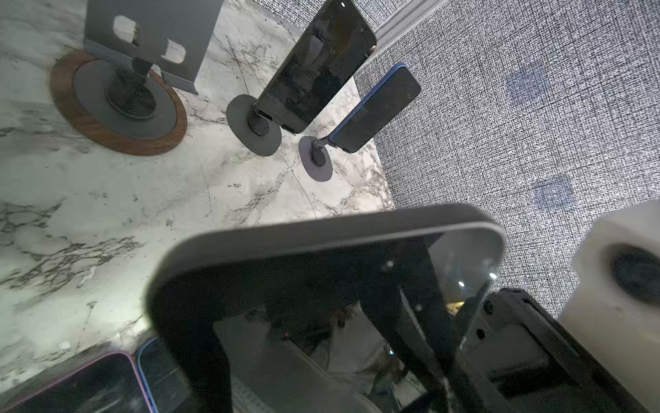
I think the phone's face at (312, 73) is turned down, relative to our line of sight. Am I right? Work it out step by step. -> Normal (right, down, forward): x=0.29, y=0.81, z=-0.50
Result: yes
